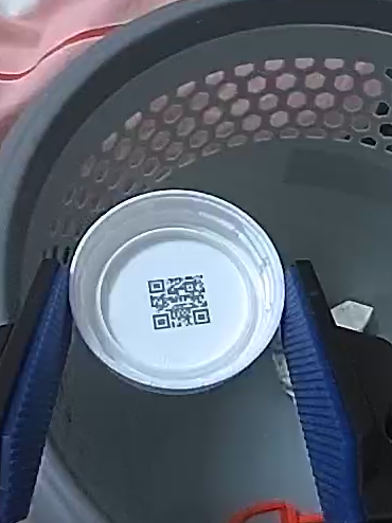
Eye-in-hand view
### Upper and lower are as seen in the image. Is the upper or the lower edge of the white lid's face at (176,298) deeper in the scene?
Upper

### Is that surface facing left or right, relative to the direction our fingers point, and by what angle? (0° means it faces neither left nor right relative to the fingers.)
2 deg right

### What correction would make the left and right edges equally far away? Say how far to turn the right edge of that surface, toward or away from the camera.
Turn it 3 deg toward the camera

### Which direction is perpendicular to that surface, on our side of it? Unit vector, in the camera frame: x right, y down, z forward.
x=0.07, y=-0.22, z=-0.97

